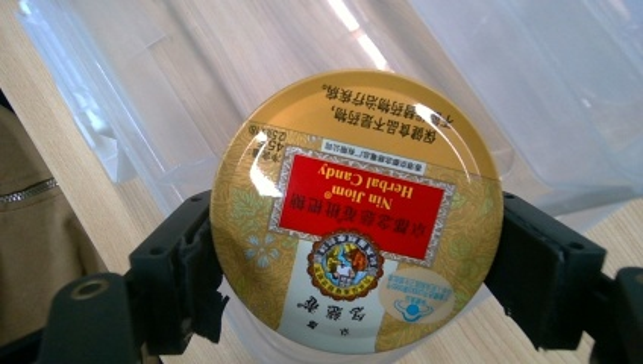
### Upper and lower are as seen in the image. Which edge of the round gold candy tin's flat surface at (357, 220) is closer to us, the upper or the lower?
upper

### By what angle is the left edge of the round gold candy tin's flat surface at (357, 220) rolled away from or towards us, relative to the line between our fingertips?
away by 2°

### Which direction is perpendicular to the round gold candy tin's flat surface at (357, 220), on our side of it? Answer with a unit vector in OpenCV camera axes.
x=-0.02, y=0.13, z=-0.99

